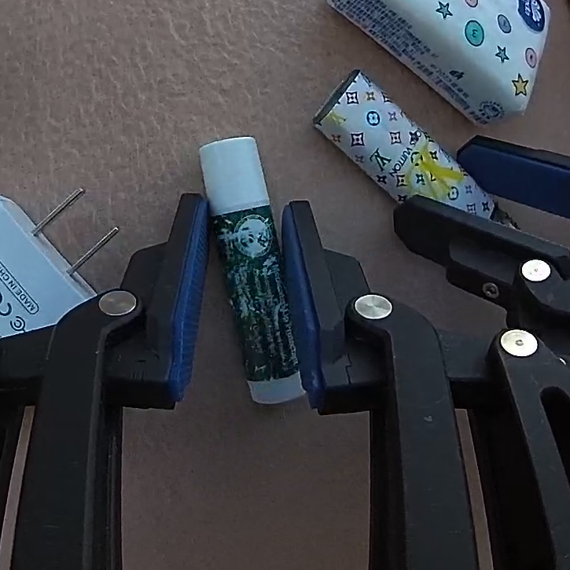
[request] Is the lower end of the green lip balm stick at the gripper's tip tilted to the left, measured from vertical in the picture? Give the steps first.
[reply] Ends: lower column 280, row 403; upper column 226, row 139
Result: no
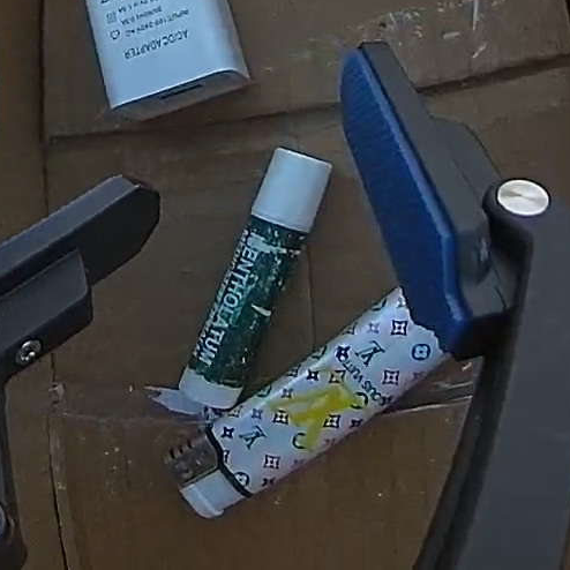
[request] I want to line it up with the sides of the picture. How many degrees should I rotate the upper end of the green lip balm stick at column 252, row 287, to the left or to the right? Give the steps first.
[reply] Ends: upper column 307, row 154; lower column 192, row 415
Result: turn it left by 24°
